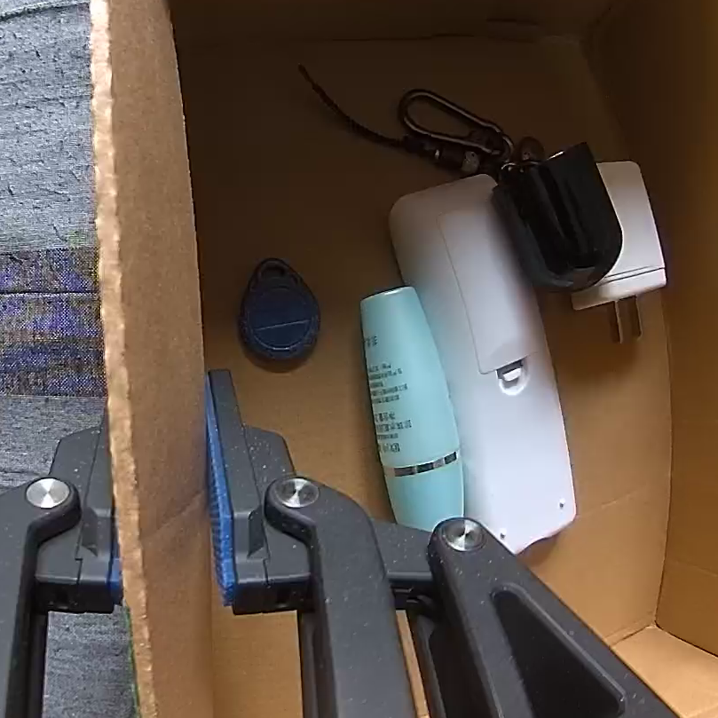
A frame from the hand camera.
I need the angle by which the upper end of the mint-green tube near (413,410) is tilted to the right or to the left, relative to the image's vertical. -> Left by 13 deg
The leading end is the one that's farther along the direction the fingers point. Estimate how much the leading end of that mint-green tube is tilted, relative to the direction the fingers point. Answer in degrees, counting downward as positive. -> -56
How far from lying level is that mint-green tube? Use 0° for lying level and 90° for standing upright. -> 4 deg
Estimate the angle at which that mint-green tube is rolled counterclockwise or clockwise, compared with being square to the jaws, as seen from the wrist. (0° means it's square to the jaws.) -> CCW by 14 deg
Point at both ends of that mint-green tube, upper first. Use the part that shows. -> (383,292) and (436,528)
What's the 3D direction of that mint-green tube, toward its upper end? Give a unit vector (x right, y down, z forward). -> x=-0.26, y=-0.97, z=0.03
